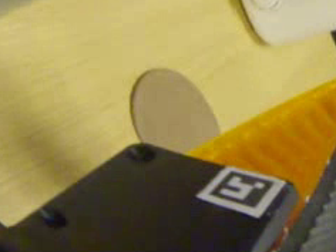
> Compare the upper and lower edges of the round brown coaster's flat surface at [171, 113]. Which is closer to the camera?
Lower.
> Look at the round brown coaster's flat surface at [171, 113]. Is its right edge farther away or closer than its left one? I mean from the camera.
Farther away.
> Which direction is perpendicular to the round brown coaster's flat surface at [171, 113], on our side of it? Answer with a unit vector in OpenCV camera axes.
[0.71, -0.16, -0.69]
